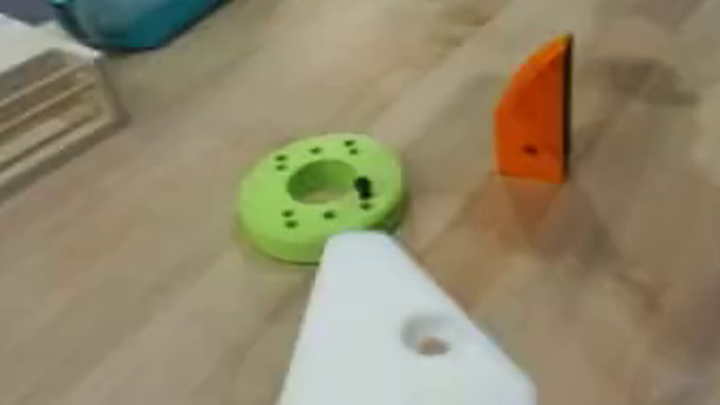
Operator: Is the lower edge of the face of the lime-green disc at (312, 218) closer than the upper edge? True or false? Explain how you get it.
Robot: Normal (right, down, forward): [-0.17, -0.73, -0.66]
Result: True.
